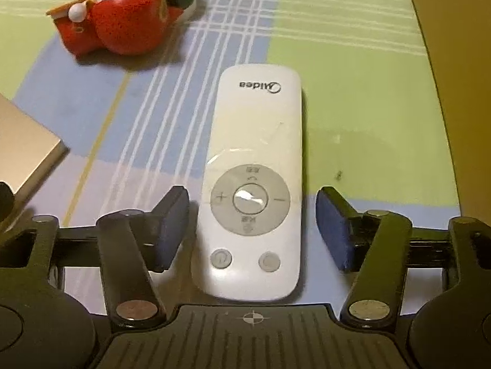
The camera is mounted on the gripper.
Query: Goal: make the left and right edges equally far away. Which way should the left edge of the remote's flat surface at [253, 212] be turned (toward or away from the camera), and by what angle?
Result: Turn it 4 degrees toward the camera
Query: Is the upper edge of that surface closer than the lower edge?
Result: No
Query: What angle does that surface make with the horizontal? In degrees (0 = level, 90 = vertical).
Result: 4 degrees
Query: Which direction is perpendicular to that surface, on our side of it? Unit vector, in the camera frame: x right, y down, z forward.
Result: (-0.08, -0.38, -0.92)
